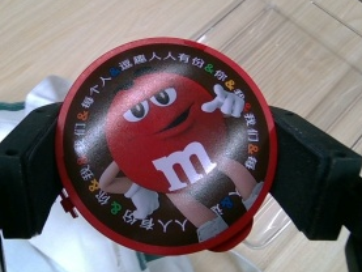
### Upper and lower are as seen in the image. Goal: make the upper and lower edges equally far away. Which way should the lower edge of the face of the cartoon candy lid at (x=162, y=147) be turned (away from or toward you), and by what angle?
turn it away from me by 4°

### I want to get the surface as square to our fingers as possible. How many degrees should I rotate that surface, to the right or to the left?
0°

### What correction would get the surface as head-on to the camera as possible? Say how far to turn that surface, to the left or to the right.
turn it left by 5°

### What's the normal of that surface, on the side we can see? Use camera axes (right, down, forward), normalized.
[0.14, -0.11, -0.98]

